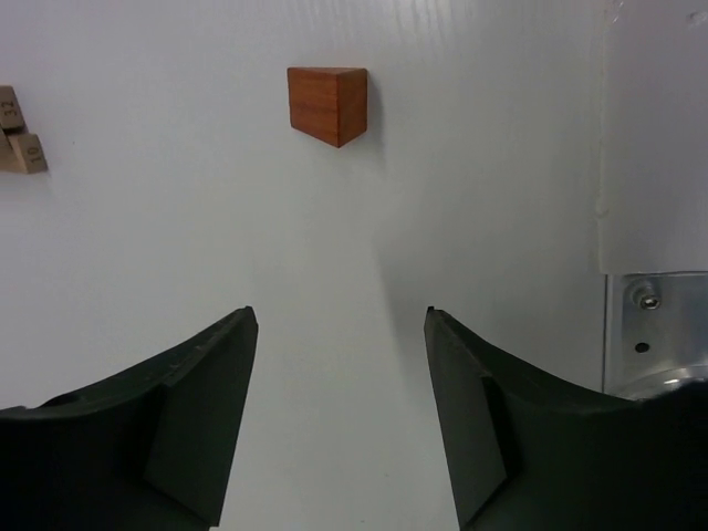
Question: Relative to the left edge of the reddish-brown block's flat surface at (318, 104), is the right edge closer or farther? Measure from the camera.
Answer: Closer

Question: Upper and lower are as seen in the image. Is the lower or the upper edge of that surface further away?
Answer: Lower

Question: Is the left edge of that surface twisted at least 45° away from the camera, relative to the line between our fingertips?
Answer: Yes

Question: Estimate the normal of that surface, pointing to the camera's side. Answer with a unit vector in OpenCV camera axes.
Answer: (-0.87, 0.24, -0.42)

